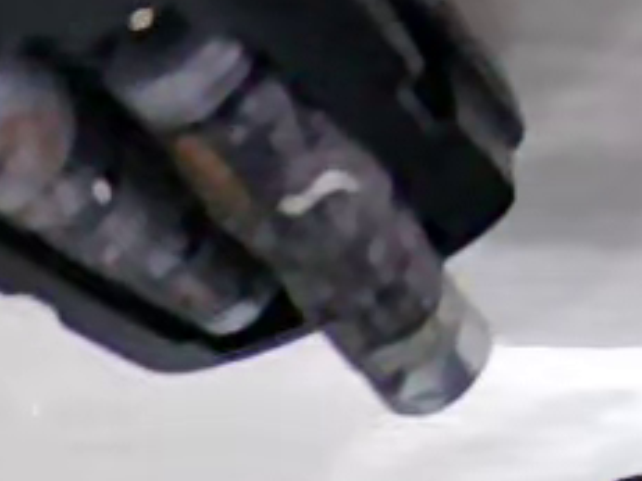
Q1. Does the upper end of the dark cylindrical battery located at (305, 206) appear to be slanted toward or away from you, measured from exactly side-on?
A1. toward

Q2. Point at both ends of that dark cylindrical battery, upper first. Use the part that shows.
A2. (132, 23) and (472, 382)

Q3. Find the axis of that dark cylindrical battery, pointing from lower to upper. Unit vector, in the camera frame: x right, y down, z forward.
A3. [-0.45, -0.45, -0.77]

